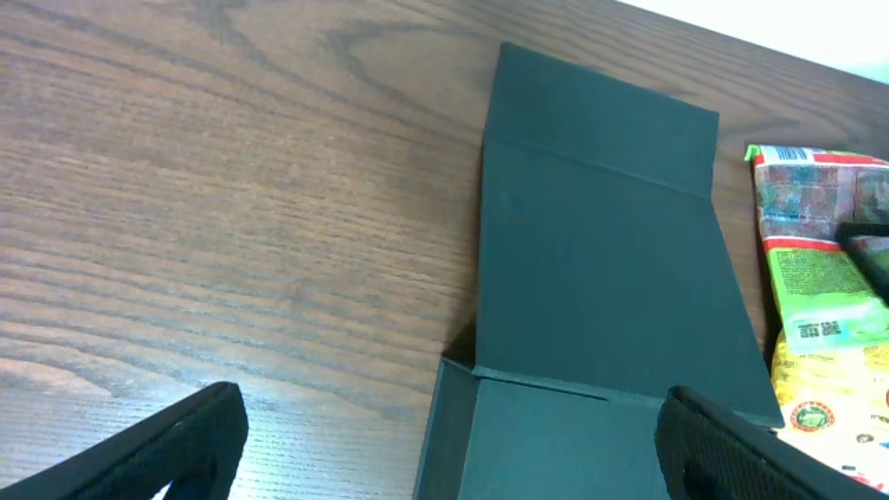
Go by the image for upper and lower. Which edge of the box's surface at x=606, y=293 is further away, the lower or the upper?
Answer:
the upper edge
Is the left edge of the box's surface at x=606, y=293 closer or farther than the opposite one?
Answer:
closer
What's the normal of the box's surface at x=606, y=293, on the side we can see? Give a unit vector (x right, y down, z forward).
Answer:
(0.29, -0.53, -0.80)
